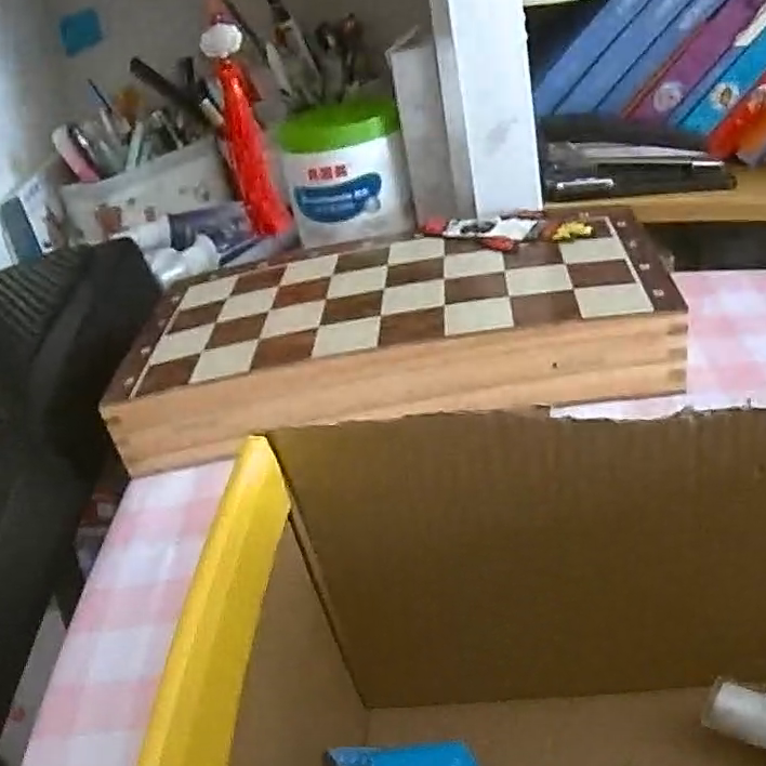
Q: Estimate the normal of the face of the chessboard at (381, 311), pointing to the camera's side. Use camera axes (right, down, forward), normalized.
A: [-0.20, -0.83, -0.52]
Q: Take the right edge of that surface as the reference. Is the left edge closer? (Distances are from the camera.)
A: no
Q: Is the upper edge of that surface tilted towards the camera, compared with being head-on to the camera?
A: no
